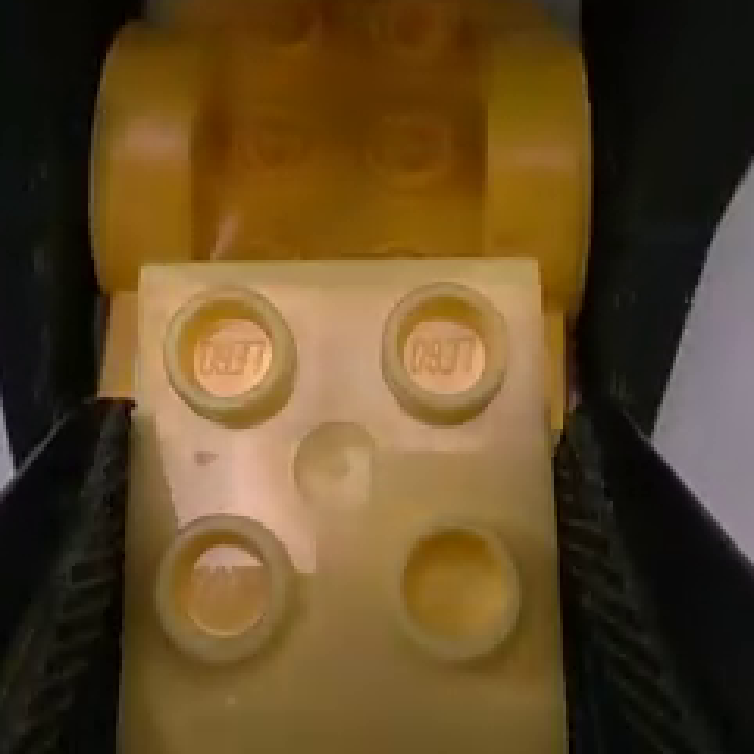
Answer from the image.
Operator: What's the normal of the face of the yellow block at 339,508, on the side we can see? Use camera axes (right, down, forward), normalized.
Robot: [0.03, -0.14, -0.99]
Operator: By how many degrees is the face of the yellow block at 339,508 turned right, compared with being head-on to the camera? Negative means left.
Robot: 0
